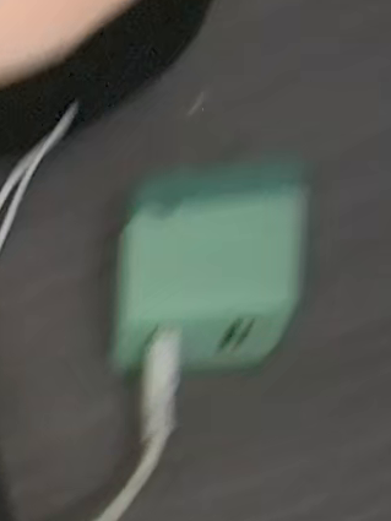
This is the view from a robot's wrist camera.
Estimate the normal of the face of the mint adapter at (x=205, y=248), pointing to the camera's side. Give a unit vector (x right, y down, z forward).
[0.09, -0.67, -0.74]
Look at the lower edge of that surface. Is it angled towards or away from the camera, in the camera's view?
Towards
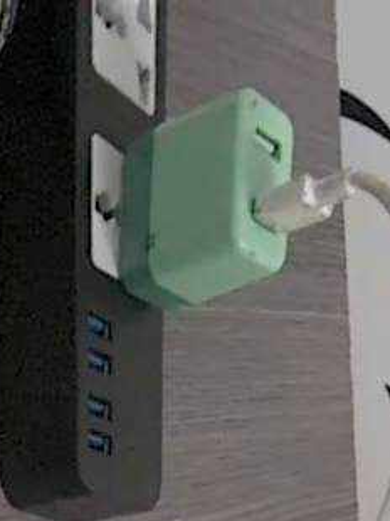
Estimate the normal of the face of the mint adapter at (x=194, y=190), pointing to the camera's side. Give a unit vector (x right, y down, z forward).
[-0.37, -0.36, -0.86]
